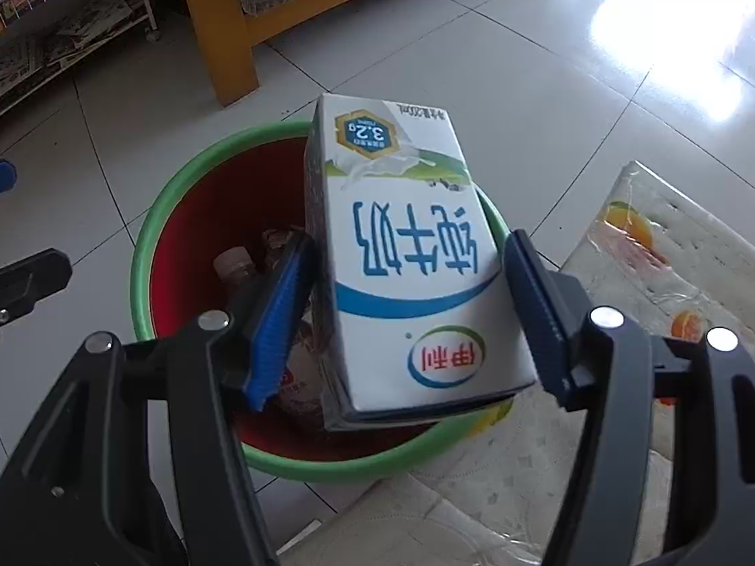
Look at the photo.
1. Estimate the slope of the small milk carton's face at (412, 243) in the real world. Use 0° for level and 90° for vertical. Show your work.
Normal (right, down, forward): x=0.26, y=-0.44, z=-0.86
Up: x=-0.02, y=-0.36, z=-0.93
Result: 17°
